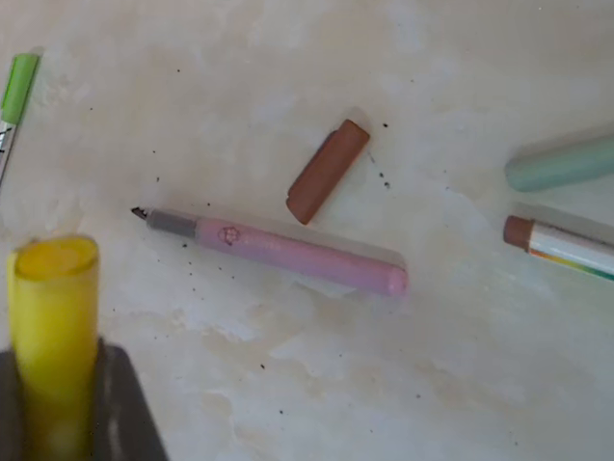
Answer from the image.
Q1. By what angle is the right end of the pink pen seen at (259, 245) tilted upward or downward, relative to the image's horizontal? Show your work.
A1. Ends: right (407, 285); left (131, 210)
Result: down by 15°

